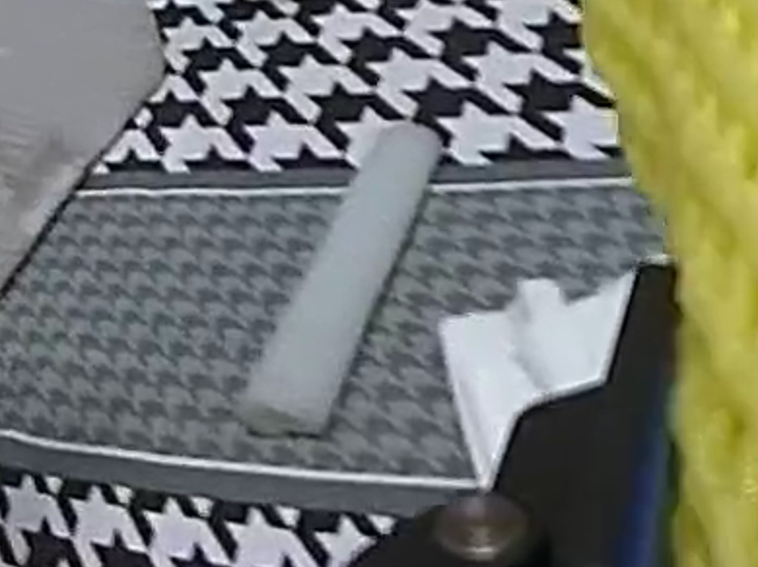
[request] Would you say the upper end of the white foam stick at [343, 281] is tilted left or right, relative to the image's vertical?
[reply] Right
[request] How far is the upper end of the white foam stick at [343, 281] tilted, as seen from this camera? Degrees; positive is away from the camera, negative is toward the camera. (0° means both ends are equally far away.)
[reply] 38
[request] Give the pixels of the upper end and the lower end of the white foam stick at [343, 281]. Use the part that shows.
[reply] [420, 123] and [271, 441]
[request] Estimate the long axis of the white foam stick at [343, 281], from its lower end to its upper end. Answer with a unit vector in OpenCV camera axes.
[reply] [0.33, -0.71, 0.62]
